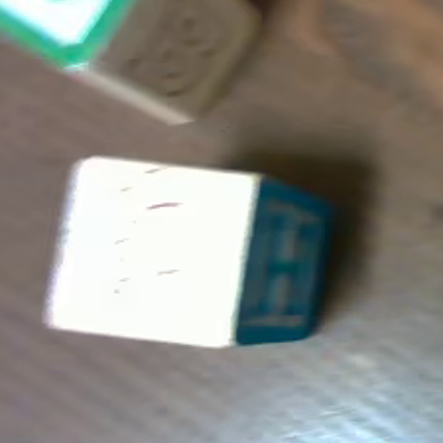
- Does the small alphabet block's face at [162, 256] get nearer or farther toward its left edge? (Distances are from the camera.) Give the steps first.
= Normal (right, down, forward): [-0.49, -0.17, -0.85]
Result: Farther.
